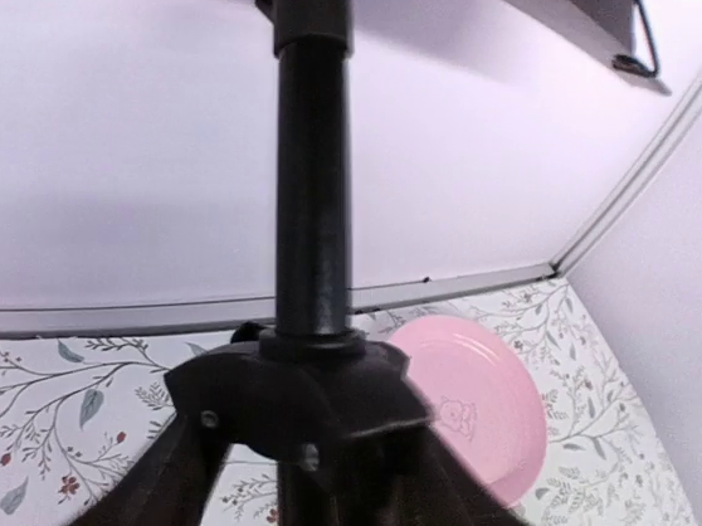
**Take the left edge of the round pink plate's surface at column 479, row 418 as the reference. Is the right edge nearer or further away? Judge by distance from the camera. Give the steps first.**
Normal (right, down, forward): [0.37, -0.61, -0.70]
Result: Further away

